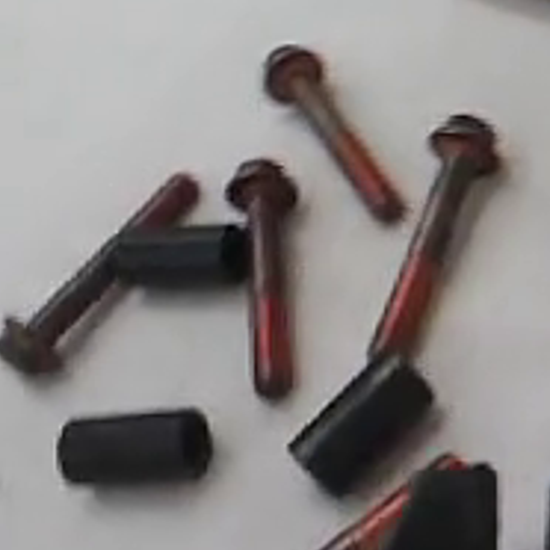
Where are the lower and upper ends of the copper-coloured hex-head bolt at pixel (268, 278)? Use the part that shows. (274, 398) and (262, 160)
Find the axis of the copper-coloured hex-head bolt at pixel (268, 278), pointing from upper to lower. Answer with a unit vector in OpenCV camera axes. [0.05, 0.78, -0.63]
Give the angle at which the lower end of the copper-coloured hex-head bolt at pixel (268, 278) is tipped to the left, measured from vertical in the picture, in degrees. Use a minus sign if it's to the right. -3
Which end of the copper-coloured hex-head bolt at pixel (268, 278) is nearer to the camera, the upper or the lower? The lower end.
